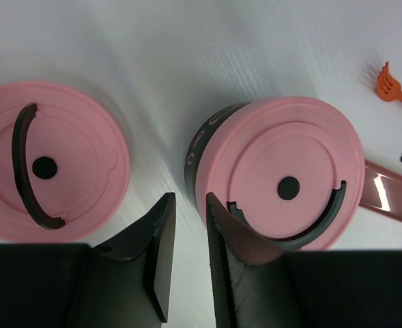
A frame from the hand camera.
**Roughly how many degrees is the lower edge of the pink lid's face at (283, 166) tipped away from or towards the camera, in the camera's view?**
16° away

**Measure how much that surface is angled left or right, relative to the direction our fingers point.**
19° right

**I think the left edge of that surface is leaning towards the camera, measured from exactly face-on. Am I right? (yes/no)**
yes

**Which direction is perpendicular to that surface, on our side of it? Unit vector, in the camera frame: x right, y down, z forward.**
x=0.30, y=0.23, z=-0.93

